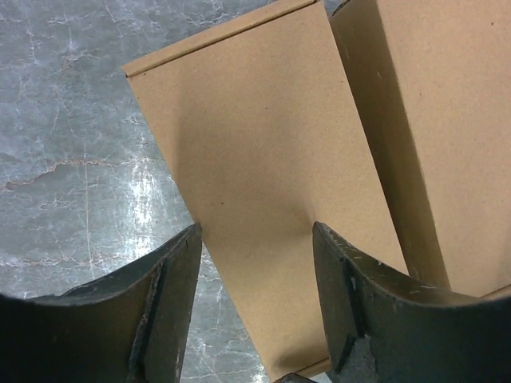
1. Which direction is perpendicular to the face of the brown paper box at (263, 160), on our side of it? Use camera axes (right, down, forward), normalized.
(0.10, 0.21, -0.97)
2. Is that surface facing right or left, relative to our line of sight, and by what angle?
Right by 7 degrees.
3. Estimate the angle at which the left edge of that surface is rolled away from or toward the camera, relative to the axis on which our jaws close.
Toward by 7 degrees.
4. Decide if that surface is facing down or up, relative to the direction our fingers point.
Up.
